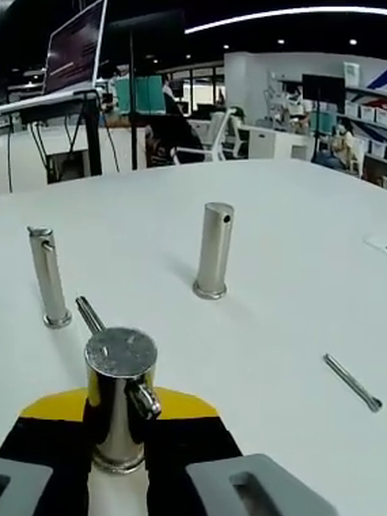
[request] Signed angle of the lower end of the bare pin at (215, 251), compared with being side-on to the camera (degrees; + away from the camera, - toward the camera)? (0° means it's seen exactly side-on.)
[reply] 26
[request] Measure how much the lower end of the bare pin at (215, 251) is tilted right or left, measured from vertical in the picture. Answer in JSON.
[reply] {"direction": "left", "degrees": 7}
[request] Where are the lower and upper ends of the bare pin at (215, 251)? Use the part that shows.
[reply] (208, 299) and (219, 202)
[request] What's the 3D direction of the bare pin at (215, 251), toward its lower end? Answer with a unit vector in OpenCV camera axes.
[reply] [-0.08, 0.88, 0.46]
